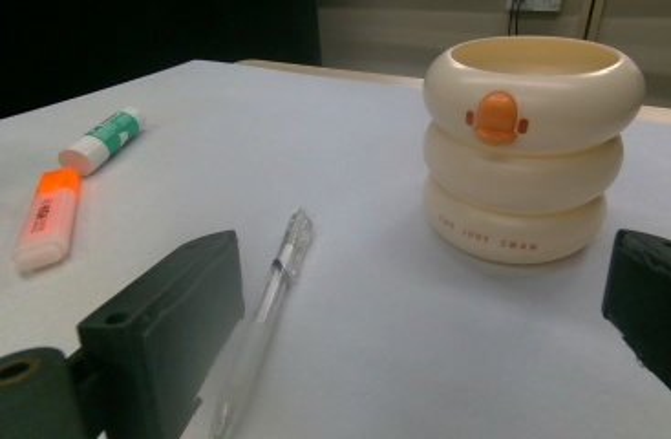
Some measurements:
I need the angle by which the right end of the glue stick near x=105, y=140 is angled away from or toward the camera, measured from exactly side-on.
away from the camera by 48 degrees

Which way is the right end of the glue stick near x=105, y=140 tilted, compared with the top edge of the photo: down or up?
up

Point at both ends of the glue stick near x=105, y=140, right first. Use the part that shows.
x=139, y=112 and x=68, y=169

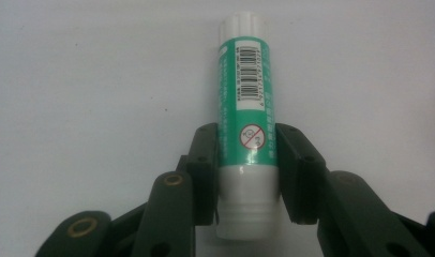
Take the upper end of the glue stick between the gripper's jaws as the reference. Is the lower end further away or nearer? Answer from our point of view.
nearer

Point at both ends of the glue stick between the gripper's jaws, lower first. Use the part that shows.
x=246, y=239 and x=246, y=12

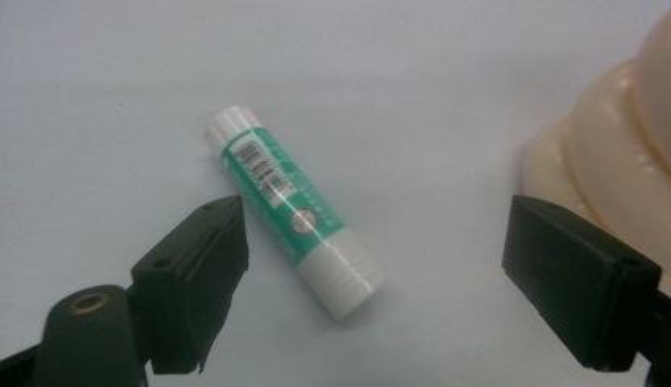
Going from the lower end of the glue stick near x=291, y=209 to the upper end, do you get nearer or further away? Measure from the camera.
further away

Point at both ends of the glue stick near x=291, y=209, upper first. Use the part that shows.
x=218, y=112 and x=362, y=302

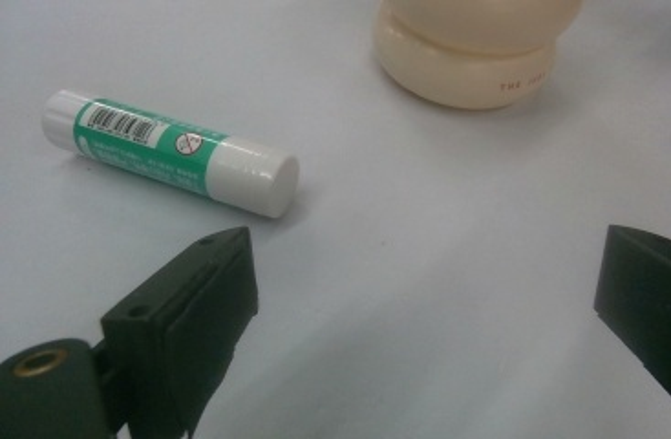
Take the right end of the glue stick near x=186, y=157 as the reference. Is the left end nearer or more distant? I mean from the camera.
more distant

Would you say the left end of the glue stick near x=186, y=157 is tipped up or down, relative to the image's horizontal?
up

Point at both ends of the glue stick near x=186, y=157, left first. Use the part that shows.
x=43, y=113 and x=294, y=191

